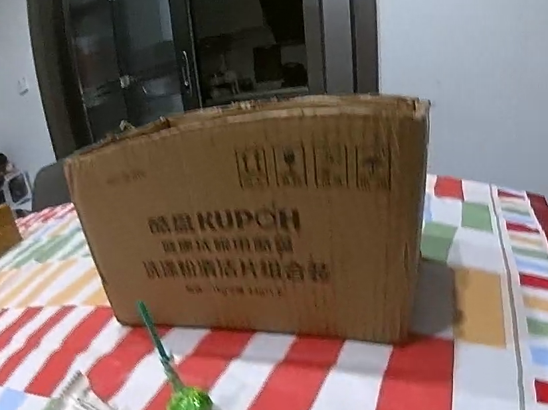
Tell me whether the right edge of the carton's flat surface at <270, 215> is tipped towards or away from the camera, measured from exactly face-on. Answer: Towards.
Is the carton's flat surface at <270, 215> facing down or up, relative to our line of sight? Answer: Down.
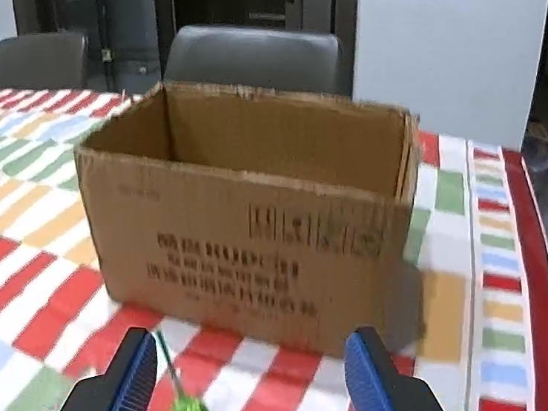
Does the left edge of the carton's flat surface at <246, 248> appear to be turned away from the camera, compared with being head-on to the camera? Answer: Yes.
